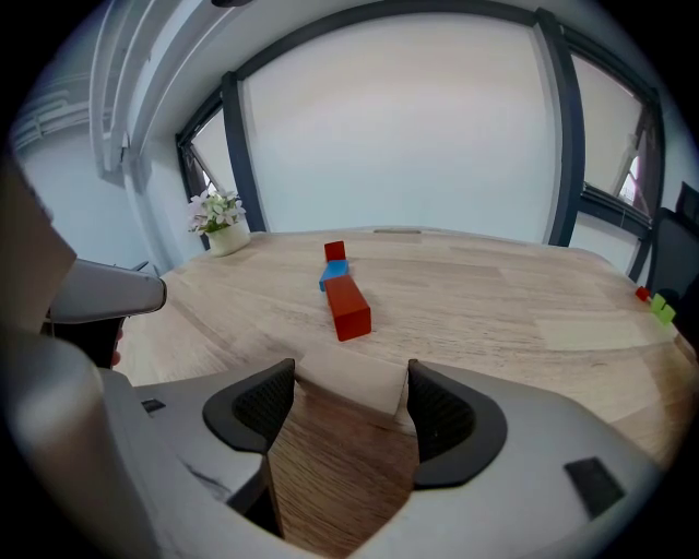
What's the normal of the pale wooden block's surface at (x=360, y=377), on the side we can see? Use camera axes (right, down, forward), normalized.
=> x=-0.05, y=-0.89, z=-0.45
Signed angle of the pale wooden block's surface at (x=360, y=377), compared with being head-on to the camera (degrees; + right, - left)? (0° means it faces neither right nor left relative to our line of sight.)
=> -1
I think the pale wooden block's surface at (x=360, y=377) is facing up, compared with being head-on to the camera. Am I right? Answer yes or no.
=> yes
